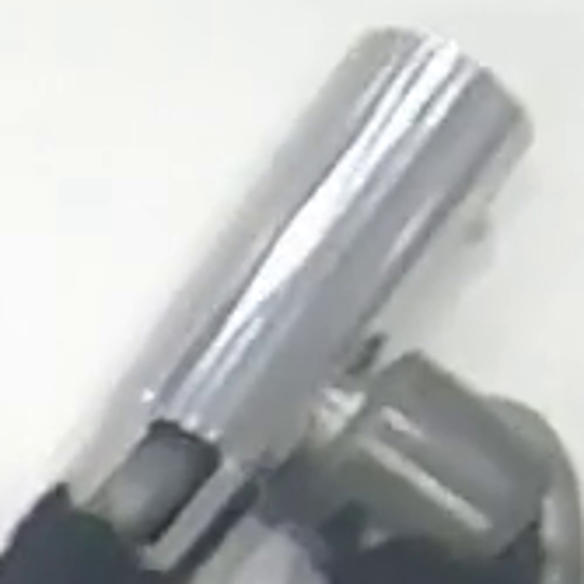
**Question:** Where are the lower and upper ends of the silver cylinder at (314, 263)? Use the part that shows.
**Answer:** (172, 450) and (470, 57)

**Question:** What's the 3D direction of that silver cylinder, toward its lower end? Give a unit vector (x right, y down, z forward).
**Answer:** (-0.55, 0.75, -0.37)

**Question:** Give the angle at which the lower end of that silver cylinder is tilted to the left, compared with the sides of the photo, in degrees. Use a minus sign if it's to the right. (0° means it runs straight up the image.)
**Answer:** 37

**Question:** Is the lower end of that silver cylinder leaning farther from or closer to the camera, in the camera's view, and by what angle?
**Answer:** closer by 23°

